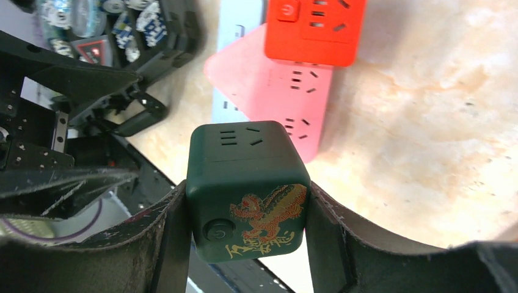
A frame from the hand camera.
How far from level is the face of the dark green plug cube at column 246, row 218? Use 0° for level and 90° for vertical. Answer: 45°
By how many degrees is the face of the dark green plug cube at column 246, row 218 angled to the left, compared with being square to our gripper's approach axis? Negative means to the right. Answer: -9
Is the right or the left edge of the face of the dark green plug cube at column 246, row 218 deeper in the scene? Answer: right
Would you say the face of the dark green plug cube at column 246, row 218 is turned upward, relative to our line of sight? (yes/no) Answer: no
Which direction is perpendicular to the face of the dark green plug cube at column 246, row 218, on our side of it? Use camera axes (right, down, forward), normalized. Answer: x=0.16, y=0.47, z=-0.87
